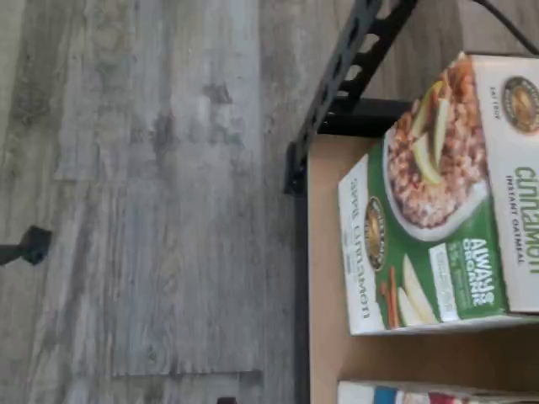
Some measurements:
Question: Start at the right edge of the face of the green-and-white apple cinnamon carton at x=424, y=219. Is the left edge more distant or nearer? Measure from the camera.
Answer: More distant

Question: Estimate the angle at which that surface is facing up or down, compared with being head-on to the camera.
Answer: Up by 2 degrees

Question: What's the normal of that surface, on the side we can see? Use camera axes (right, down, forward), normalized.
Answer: (-0.98, -0.02, -0.19)

